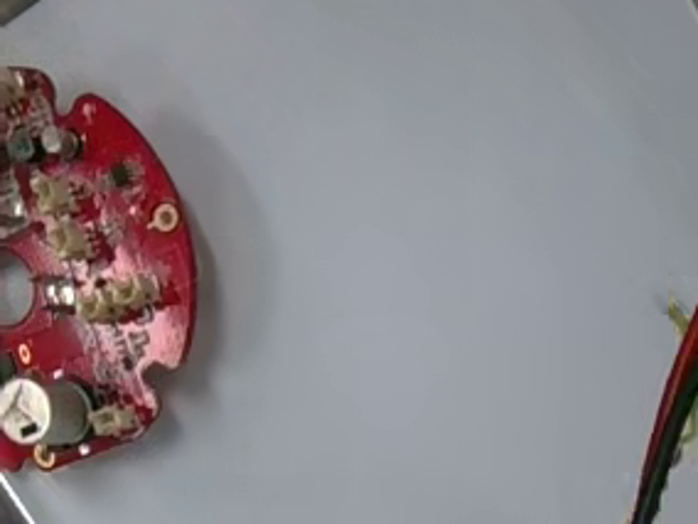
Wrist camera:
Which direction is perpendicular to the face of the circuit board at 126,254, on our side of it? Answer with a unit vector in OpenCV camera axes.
(-0.39, -0.14, -0.91)
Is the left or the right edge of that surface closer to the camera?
Right.
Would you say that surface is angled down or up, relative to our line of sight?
Up.
